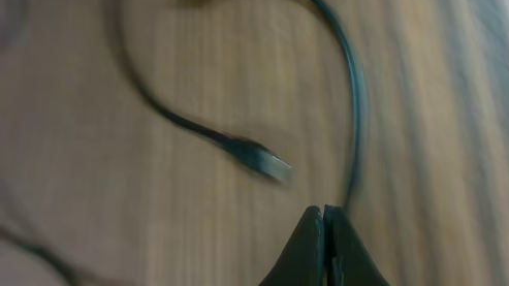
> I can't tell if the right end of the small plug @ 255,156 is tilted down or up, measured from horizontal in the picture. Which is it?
Down
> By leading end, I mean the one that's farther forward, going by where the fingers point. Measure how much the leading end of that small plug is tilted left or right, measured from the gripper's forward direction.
Left by 58 deg
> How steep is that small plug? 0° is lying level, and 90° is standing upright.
0 deg
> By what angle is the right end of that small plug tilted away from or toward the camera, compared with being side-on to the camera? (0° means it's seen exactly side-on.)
Toward by 33 deg
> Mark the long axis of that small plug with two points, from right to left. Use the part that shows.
290,175 and 220,137
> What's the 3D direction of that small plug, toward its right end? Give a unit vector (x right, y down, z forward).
x=0.73, y=0.39, z=-0.56
